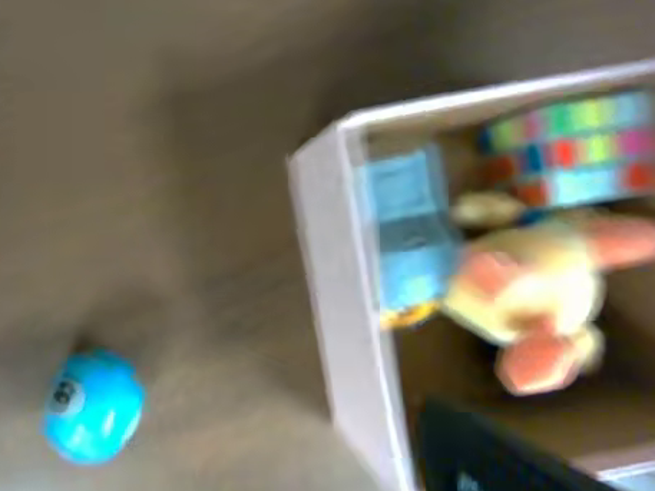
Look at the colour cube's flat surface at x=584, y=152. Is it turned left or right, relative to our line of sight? right
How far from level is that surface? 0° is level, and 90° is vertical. 5 deg
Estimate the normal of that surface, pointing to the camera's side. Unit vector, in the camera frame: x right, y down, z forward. x=0.22, y=0.03, z=-0.98
